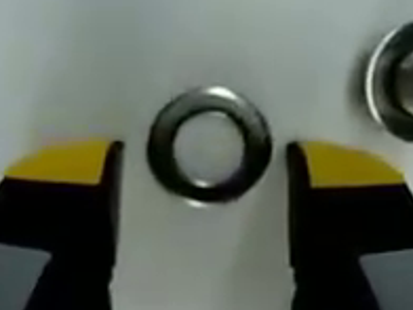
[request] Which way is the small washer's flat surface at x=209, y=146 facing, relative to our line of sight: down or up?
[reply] Down.
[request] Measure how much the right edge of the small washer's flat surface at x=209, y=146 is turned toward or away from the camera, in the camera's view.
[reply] 1 deg away.
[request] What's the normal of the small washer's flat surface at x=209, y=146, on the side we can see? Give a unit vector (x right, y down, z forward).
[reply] (0.02, 0.16, -0.99)
